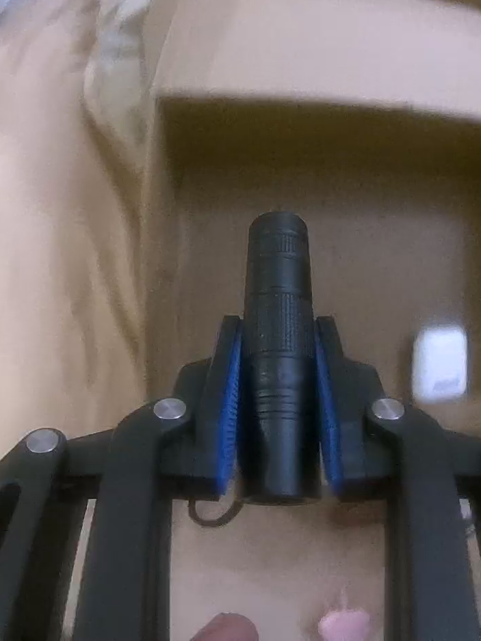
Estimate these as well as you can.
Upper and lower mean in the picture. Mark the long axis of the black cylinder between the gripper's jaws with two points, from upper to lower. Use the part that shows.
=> (278, 212) and (281, 504)
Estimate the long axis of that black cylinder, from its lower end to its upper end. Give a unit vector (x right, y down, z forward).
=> [0.04, -0.89, 0.45]
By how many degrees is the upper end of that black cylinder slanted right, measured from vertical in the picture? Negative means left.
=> -1
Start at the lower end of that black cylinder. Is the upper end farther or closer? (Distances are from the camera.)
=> farther
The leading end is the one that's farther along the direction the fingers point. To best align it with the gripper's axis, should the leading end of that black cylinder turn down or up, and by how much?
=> turn it 34 degrees down
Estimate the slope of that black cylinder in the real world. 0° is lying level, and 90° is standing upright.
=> 20 degrees
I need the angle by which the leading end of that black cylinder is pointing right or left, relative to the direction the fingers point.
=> 0 degrees
